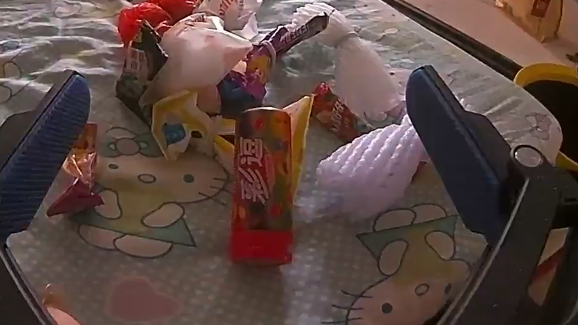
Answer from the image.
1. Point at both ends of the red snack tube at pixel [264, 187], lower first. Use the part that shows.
[262, 265] and [265, 107]
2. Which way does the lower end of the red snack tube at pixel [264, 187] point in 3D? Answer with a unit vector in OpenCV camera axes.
x=0.03, y=0.96, z=-0.27
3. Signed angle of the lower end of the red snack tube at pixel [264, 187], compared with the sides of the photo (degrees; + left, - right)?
1
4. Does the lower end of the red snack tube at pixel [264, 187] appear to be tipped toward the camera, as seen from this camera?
Yes.
